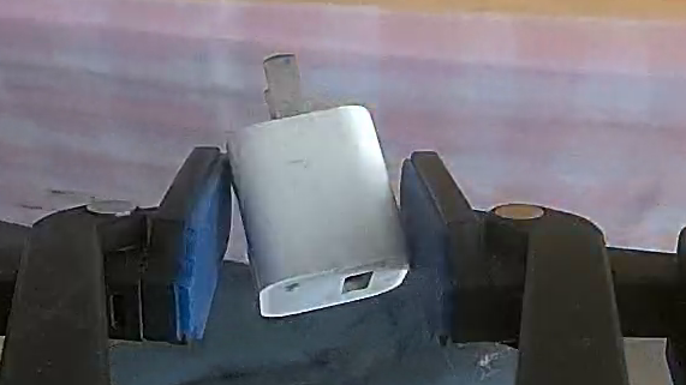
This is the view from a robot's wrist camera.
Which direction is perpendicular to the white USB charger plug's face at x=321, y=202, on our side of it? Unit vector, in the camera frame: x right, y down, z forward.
x=0.02, y=-0.24, z=-0.97

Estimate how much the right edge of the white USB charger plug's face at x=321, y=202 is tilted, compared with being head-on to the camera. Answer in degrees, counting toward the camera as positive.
0

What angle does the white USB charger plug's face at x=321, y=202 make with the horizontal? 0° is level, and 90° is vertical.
15 degrees

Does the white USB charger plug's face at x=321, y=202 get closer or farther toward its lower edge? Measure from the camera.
Closer

